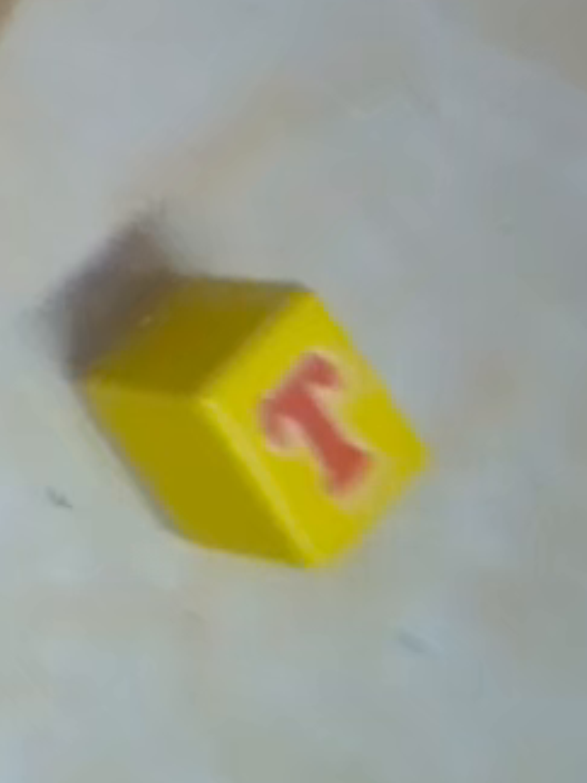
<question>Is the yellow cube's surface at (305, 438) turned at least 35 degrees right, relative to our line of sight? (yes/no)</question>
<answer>Yes</answer>
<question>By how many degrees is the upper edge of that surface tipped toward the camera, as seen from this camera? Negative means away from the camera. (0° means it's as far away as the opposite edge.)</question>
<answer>4</answer>
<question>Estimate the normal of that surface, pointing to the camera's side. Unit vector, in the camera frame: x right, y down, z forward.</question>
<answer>(0.78, 0.03, -0.62)</answer>
